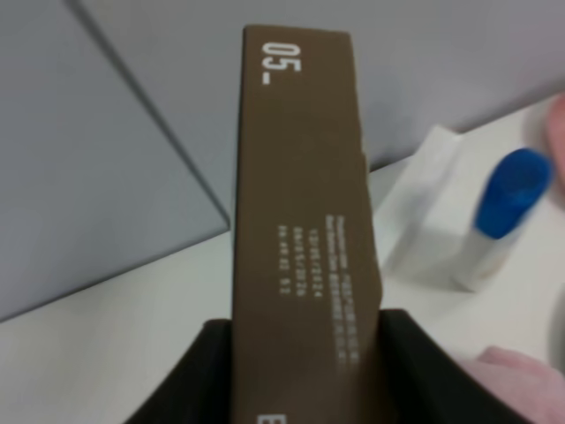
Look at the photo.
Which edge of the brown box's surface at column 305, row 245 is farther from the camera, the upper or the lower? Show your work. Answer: Normal (right, down, forward): (0.14, -0.46, -0.88)
Result: Upper
